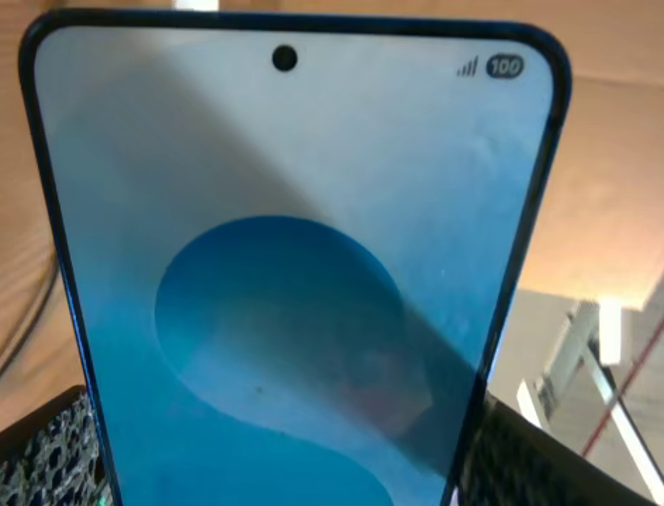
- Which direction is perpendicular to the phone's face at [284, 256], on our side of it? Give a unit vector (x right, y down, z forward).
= [0.05, 0.38, -0.93]
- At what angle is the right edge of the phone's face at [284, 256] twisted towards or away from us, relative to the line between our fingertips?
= 2° towards.
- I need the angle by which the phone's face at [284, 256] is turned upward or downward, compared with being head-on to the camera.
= 23° down.
